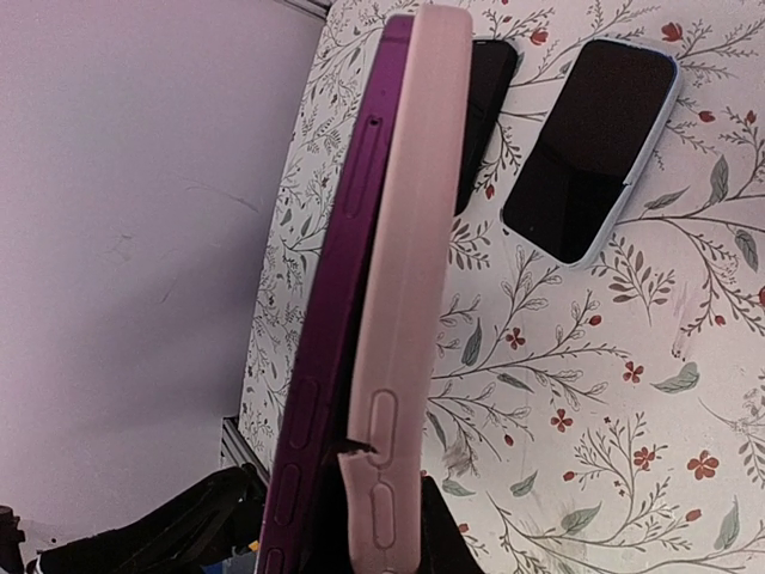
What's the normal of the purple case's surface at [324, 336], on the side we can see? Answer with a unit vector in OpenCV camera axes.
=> x=-0.24, y=-0.16, z=-0.96
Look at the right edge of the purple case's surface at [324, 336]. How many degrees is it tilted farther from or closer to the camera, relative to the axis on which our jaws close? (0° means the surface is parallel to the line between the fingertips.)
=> 13 degrees closer
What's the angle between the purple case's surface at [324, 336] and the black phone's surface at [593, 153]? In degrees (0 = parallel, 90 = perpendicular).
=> 35 degrees
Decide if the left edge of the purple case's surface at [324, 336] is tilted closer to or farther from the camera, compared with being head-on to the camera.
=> farther
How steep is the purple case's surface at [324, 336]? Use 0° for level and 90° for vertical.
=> 35 degrees
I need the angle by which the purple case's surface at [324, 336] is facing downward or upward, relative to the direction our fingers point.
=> 35 degrees up
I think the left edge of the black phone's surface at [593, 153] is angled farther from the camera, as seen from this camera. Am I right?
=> yes
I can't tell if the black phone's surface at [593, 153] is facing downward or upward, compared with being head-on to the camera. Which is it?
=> up
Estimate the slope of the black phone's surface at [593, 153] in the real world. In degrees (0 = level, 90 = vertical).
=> 1 degree
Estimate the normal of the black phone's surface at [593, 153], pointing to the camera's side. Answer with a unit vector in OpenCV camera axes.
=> x=-0.76, y=-0.11, z=-0.64
